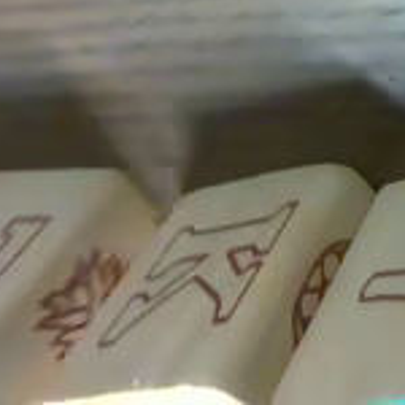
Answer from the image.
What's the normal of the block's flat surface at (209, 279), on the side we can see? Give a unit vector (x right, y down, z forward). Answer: (-0.58, -0.64, -0.50)
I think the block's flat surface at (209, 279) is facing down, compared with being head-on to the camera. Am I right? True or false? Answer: False.
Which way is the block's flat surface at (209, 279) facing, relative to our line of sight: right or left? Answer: Left.
